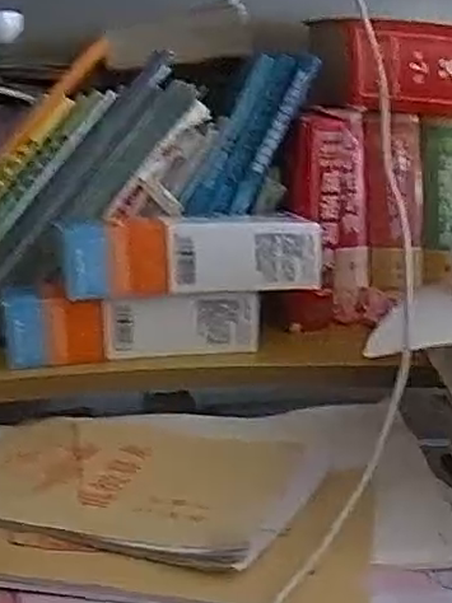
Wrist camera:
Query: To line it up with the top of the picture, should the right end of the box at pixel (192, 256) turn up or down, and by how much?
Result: Turn it down by 2°
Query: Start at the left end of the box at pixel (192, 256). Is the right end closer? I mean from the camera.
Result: No
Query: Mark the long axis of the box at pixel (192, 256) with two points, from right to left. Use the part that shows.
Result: (321, 255) and (62, 262)
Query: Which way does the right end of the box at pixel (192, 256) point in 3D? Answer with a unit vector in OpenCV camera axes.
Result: (0.97, -0.04, 0.25)
